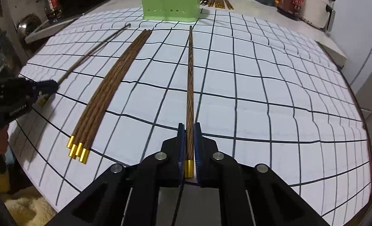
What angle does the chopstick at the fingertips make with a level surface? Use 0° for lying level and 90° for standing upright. 1°
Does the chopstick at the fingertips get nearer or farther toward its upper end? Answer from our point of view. farther
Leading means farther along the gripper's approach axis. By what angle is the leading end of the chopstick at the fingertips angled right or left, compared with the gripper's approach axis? right by 1°
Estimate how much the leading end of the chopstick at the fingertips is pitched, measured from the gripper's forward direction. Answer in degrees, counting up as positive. 34
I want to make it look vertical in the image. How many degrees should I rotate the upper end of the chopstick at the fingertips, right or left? 0°
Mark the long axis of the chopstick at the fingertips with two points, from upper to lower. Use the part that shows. (190, 25) and (189, 177)
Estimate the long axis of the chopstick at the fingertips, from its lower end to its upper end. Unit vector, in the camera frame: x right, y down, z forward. [0.02, -0.84, 0.54]
